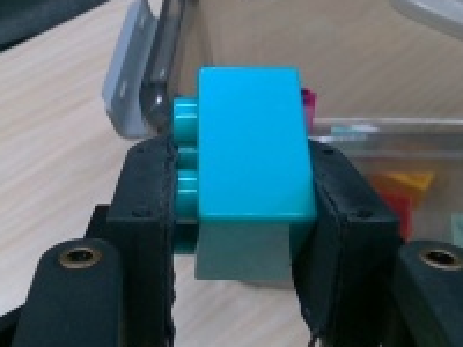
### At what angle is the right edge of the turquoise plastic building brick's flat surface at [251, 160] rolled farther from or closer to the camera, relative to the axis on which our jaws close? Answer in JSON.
{"direction": "farther", "degrees": 1}

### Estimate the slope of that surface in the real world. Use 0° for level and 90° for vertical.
10°.

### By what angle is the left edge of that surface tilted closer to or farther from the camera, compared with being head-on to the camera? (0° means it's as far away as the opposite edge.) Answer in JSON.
{"direction": "closer", "degrees": 8}

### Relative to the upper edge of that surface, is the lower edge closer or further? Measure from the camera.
Closer.

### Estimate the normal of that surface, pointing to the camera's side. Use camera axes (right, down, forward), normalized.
x=0.08, y=-0.55, z=-0.83

